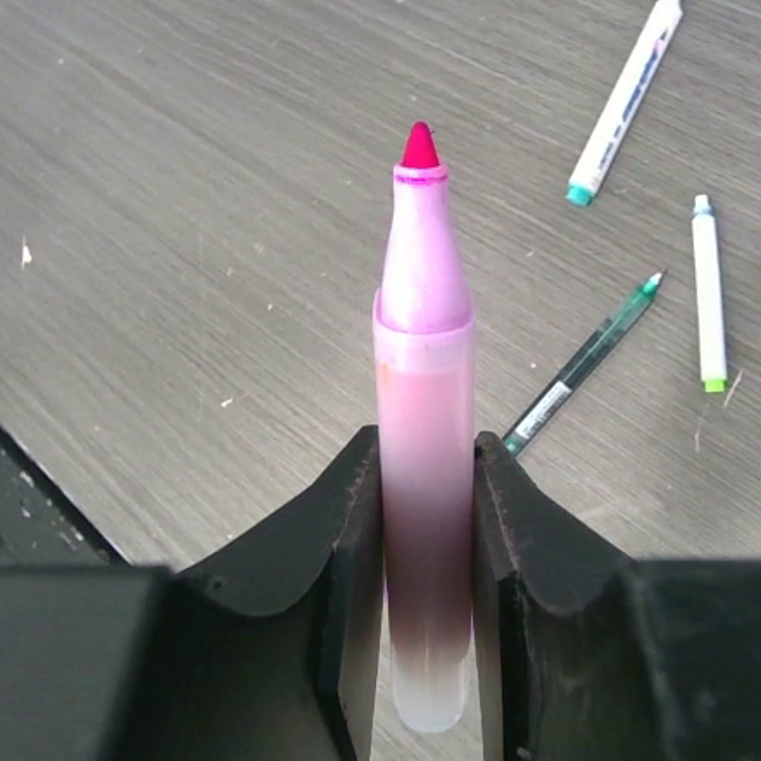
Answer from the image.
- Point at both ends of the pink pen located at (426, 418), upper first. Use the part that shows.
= (419, 123) and (434, 732)
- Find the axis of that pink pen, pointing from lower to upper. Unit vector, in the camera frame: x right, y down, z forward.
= [-0.05, -0.91, -0.41]
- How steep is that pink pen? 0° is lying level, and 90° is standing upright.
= 25°
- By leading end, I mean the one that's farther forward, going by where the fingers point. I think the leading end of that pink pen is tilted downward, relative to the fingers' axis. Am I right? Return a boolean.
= False
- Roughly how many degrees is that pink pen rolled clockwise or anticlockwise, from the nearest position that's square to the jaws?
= Anticlockwise by 1°
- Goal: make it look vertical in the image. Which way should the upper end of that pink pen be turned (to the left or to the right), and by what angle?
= Turn it right by 1°
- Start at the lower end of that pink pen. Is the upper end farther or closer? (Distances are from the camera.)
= Closer
